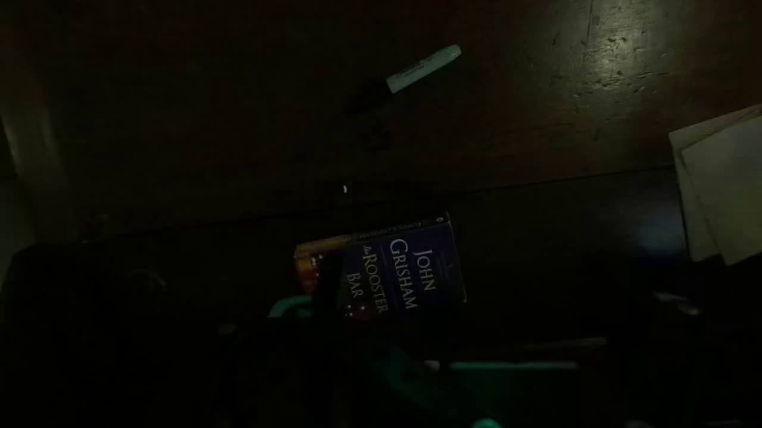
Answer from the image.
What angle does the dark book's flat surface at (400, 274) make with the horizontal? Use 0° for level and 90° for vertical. 3°
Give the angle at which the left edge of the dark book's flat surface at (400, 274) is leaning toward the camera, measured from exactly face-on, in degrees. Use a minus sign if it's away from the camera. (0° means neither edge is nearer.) -4
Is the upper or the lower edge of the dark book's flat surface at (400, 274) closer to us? upper
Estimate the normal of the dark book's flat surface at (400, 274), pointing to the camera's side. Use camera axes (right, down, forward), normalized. (-0.11, 0.34, -0.93)
